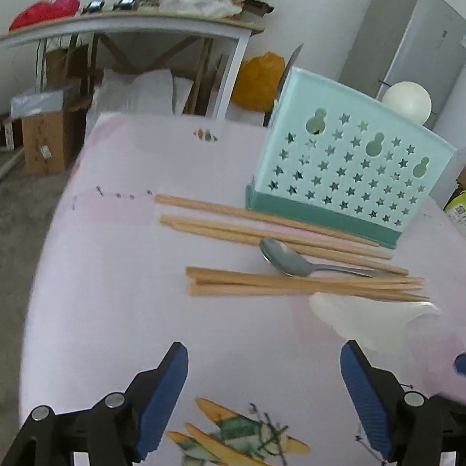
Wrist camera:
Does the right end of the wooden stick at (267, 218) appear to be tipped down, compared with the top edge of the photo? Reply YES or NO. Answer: YES
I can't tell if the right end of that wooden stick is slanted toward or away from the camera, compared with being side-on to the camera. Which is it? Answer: away
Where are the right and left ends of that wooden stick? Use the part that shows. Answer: (379, 245) and (154, 198)
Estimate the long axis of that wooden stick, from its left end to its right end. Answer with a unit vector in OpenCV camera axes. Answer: x=0.98, y=0.18, z=0.09
